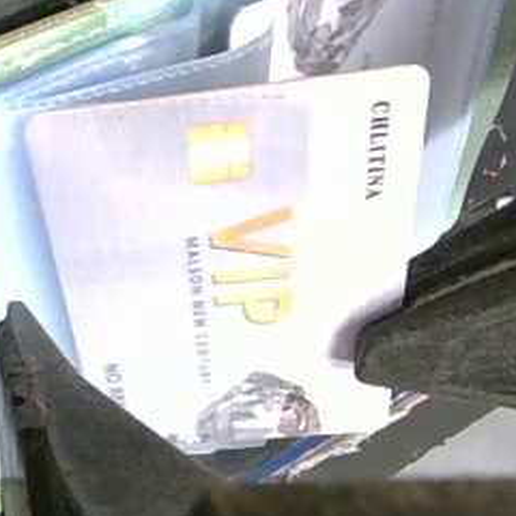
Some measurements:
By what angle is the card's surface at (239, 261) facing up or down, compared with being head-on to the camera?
Down by 45 degrees.
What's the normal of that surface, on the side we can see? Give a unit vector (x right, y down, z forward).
[0.14, 0.70, -0.70]
